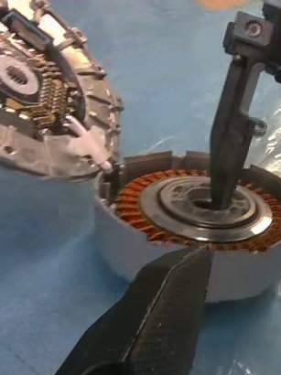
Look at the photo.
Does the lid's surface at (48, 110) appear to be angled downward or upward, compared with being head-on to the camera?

up

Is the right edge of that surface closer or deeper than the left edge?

deeper

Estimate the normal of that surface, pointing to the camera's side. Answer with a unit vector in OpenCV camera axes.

x=0.36, y=-0.47, z=-0.81

